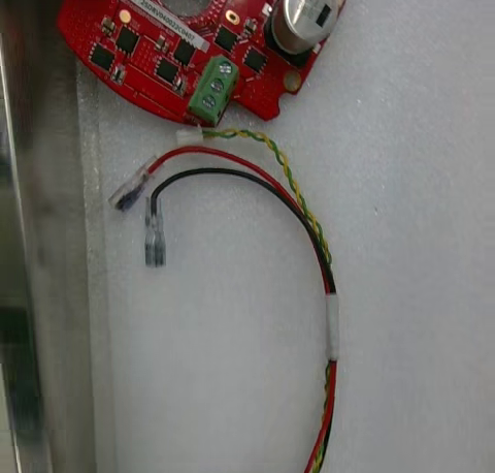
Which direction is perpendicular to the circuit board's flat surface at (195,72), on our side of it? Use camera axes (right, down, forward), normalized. [0.19, 0.12, -0.97]
